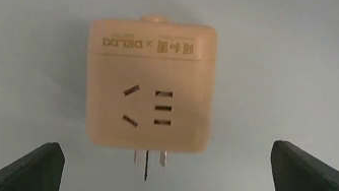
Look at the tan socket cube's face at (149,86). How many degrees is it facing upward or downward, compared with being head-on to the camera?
downward by 8 deg

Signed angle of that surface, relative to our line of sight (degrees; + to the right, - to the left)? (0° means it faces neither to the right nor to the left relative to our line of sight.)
-5

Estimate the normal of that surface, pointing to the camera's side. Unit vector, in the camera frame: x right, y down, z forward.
x=-0.04, y=0.17, z=-0.99

